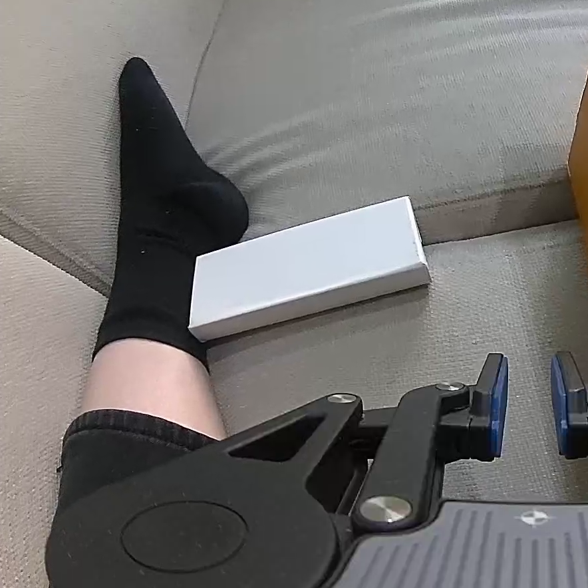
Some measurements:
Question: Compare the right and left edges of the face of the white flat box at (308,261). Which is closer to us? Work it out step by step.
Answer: Normal (right, down, forward): (-0.36, -0.49, -0.80)
Result: the right edge

